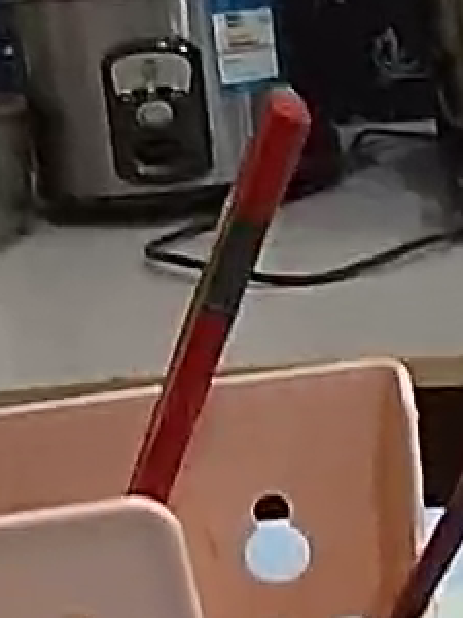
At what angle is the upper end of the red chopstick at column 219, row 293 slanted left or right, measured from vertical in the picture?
Right by 20 degrees
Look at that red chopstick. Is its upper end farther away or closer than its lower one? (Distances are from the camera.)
Closer
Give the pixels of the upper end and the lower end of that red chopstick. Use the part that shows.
column 295, row 89 and column 145, row 499
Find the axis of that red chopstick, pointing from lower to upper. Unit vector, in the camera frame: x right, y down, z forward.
(0.33, -0.90, -0.28)
